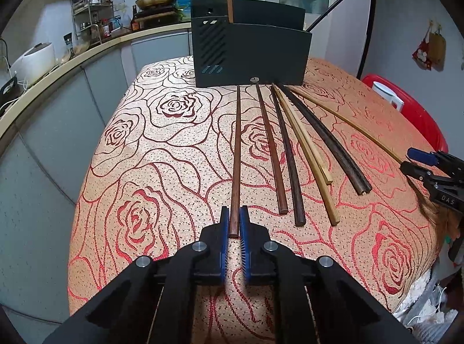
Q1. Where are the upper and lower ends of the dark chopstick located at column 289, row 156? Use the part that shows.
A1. column 271, row 87 and column 301, row 226

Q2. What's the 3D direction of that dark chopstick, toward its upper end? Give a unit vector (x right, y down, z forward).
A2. [0.07, -0.76, 0.64]

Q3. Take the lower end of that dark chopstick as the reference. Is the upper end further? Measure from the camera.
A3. Yes.

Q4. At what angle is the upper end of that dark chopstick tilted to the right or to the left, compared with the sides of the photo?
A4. Left by 12 degrees.

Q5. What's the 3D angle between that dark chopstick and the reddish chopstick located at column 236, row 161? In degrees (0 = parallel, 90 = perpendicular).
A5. 2 degrees.

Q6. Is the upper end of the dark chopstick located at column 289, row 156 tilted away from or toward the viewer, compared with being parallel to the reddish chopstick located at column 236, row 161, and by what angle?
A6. 0 degrees.

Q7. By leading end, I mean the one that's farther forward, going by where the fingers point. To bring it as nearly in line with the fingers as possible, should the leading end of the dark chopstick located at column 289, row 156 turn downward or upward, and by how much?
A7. Turn it down by 33 degrees.

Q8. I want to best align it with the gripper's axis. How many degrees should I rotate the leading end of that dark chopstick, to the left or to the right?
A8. Turn it left by 5 degrees.

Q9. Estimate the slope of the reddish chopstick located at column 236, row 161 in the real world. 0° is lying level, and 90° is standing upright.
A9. 1 degree.

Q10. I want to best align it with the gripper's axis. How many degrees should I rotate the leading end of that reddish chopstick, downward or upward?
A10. Turn it down by 33 degrees.

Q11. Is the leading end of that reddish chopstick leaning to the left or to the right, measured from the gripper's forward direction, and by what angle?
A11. Right by 3 degrees.

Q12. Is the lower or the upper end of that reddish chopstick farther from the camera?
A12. Upper.

